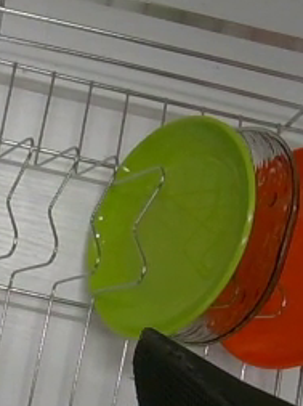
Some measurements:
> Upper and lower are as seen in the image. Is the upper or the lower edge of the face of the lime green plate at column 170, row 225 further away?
upper
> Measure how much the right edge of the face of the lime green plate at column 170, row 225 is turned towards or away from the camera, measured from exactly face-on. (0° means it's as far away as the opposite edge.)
towards by 46 degrees
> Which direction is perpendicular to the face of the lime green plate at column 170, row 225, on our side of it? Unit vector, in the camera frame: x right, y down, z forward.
(-0.71, -0.32, -0.63)
